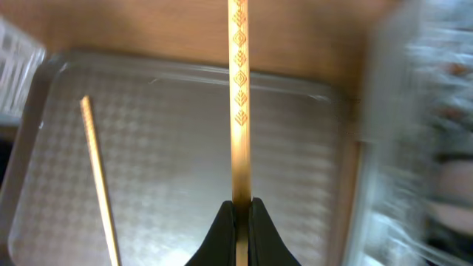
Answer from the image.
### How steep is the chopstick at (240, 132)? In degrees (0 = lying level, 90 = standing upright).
9 degrees

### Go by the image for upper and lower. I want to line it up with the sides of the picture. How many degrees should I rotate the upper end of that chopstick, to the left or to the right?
turn it 1 degree to the right

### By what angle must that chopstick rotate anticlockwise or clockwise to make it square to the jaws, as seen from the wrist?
turn it 2 degrees clockwise

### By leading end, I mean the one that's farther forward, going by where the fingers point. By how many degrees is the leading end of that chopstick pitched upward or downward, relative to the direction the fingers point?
66 degrees upward

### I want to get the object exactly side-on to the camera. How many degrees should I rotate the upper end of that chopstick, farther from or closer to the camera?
turn it 1 degree farther from the camera

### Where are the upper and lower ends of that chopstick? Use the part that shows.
(237, 0) and (243, 265)

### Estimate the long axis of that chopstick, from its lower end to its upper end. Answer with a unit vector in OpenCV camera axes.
(-0.02, -1.00, -0.01)

